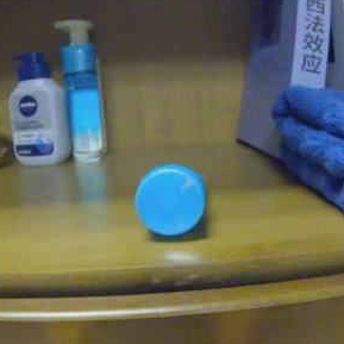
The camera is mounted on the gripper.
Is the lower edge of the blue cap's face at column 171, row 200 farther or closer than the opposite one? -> Farther
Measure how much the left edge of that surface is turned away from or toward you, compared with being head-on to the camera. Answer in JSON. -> {"direction": "away", "degrees": 1}
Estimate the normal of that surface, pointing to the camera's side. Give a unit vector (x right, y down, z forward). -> x=-0.01, y=0.08, z=-1.00
